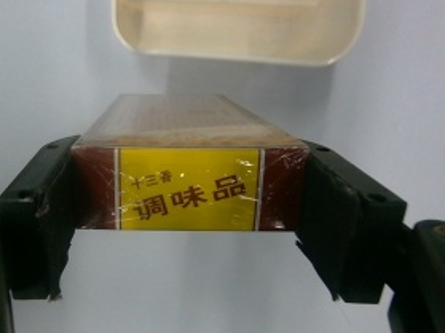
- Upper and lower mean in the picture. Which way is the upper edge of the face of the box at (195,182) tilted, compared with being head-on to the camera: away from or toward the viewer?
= Toward the viewer
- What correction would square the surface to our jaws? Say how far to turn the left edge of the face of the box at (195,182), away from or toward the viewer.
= Turn it toward the viewer by 1 degree
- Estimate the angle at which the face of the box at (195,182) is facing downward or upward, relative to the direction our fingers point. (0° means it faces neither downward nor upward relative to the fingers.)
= Upward by 1 degree
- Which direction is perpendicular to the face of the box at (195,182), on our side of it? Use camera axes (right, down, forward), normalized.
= [0.19, 0.34, -0.92]
